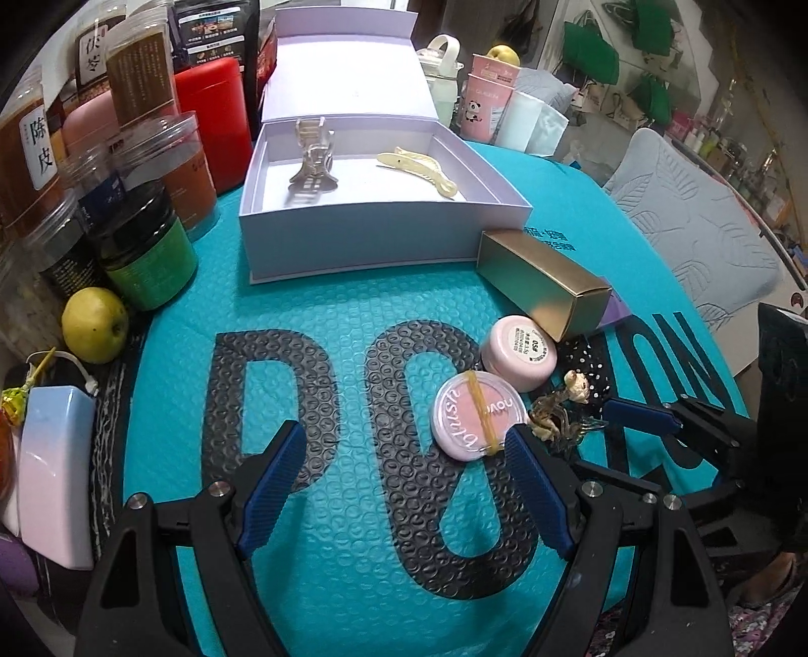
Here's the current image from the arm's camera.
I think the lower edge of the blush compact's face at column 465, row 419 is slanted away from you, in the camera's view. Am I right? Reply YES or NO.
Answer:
NO
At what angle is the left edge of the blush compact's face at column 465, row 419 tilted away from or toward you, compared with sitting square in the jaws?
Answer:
2° toward.
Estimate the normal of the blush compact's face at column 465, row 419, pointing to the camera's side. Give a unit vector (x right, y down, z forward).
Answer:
[0.06, -0.58, -0.81]
